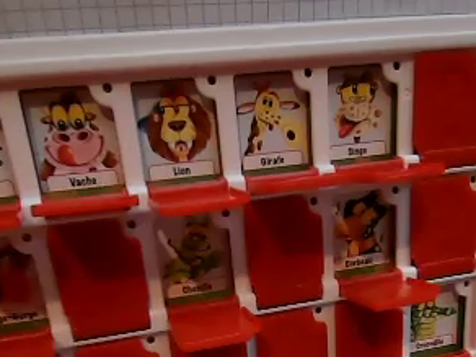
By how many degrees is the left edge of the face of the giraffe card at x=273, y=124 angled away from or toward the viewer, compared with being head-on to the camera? 18 deg toward
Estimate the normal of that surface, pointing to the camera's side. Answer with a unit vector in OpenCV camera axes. [0.26, 0.08, -0.96]
